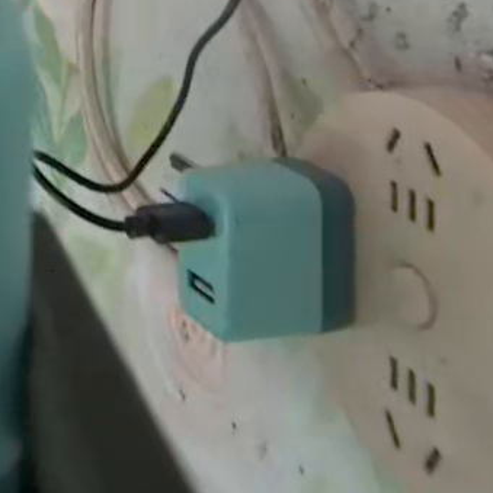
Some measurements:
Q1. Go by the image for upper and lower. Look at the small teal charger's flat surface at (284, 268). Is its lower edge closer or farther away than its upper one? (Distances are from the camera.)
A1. Farther away

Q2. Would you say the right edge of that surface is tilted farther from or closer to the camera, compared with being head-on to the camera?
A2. Farther from the camera

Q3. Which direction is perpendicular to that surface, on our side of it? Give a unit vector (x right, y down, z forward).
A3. [0.59, 0.30, -0.75]

